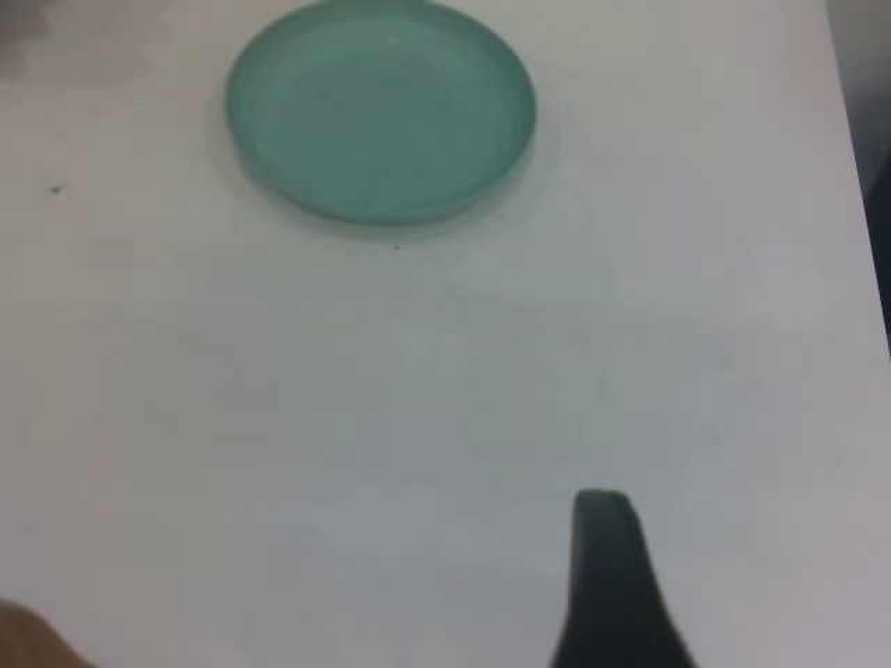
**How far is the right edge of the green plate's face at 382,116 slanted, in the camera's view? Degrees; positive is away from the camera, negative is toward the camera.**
1

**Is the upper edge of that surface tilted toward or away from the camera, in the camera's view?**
Away from the camera.

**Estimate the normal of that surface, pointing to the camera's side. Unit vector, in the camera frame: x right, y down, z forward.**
[0.08, -0.49, -0.87]

